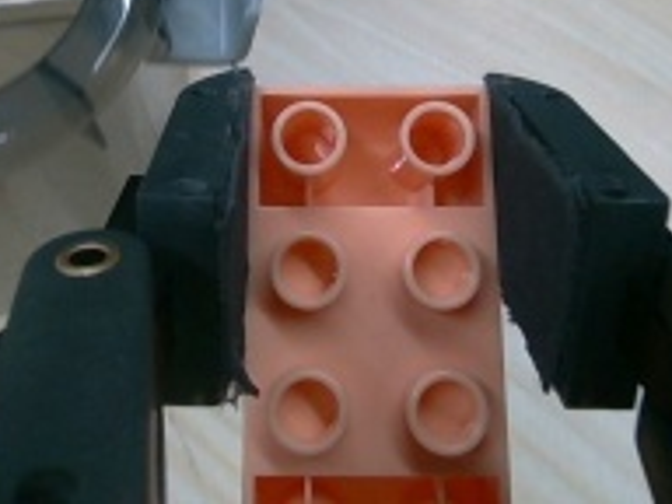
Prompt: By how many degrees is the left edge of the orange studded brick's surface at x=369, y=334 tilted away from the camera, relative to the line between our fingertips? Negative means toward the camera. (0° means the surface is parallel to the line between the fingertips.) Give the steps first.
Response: Normal (right, down, forward): [0.01, -0.11, -0.99]
Line between the fingertips: [1.00, 0.00, 0.05]
Result: 2

